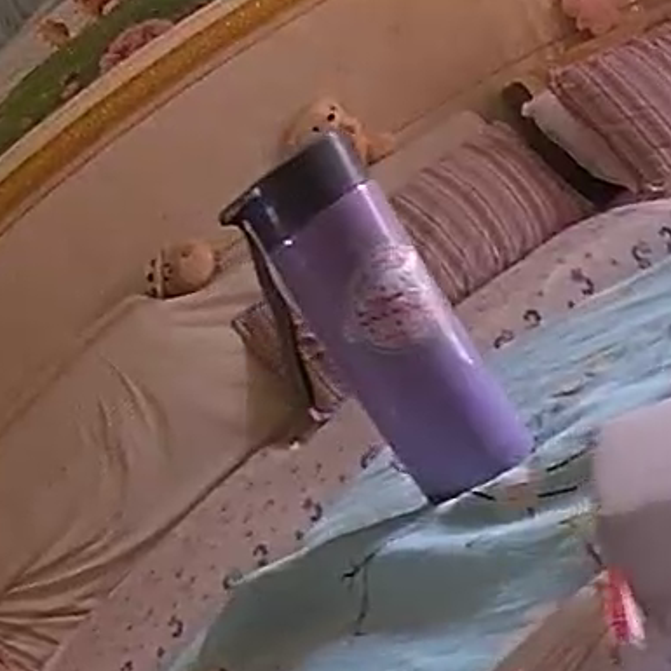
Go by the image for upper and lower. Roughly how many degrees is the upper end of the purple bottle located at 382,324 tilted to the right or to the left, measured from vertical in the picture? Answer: left by 32°
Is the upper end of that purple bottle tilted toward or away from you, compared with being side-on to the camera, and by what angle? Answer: toward by 4°
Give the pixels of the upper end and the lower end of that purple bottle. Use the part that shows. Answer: 282,159 and 491,487
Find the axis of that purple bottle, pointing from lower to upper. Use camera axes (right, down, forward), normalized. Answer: [-0.58, -0.81, -0.04]
